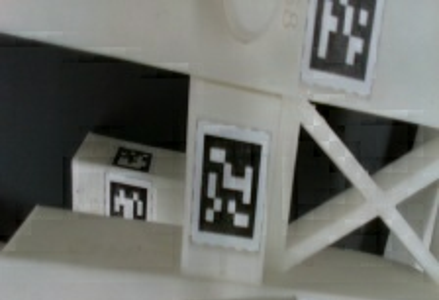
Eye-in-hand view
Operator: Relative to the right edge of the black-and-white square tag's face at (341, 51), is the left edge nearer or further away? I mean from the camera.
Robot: nearer
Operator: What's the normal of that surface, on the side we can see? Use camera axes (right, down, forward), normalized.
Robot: [0.10, 0.22, -0.97]
